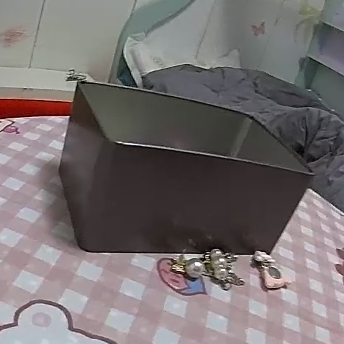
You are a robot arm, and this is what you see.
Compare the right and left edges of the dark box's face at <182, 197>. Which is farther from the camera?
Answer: Right.
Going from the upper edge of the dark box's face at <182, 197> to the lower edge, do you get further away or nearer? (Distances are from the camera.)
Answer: Further away.
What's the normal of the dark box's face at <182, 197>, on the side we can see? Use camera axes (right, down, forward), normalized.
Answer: (0.35, 0.52, -0.78)
